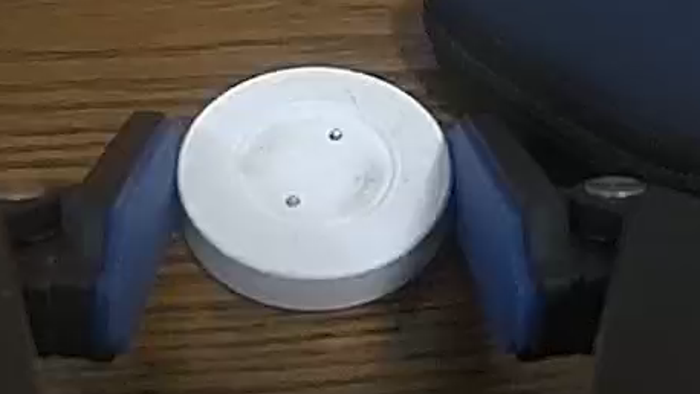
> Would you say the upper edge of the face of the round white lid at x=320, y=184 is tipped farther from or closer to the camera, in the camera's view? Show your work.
Normal (right, down, forward): x=0.01, y=-0.49, z=-0.87
Result: Farther.
